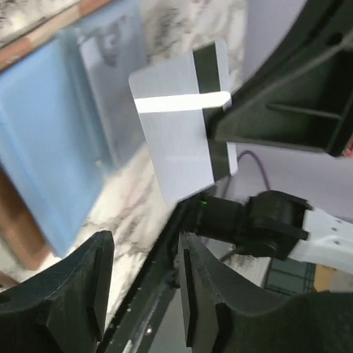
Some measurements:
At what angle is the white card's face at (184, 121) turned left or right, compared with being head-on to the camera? Right by 25°
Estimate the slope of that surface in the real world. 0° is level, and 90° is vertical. 45°
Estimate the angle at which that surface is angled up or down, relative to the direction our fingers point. Up by 21°
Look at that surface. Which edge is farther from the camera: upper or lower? The lower edge
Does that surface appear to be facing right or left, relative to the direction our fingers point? Right
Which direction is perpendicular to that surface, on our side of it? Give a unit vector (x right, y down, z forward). (0.39, 0.40, -0.83)
